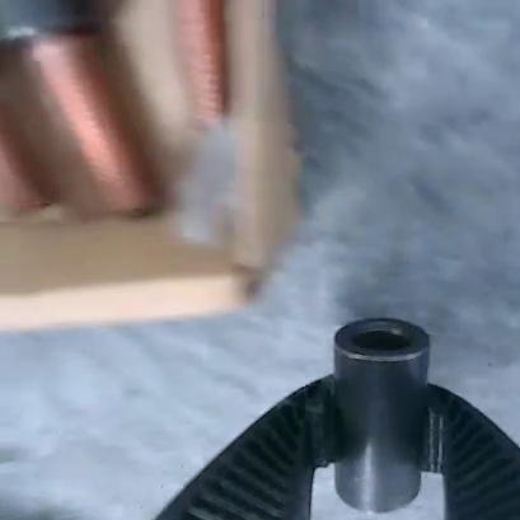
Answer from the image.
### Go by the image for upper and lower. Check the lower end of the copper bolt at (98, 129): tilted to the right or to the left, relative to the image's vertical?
right

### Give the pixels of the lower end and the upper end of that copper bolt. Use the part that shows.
(136, 213) and (57, 35)

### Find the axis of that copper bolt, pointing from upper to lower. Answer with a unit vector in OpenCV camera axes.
[0.33, 0.91, 0.24]

